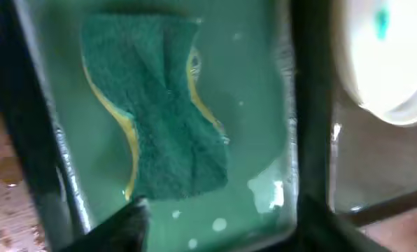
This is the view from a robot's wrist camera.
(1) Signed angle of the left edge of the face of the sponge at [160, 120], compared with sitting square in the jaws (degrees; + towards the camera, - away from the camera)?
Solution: 16
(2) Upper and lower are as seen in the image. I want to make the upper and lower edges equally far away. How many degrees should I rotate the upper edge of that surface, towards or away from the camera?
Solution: turn it away from the camera by 6°
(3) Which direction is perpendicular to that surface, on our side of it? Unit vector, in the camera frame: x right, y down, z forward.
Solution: (0.20, 0.13, -0.97)
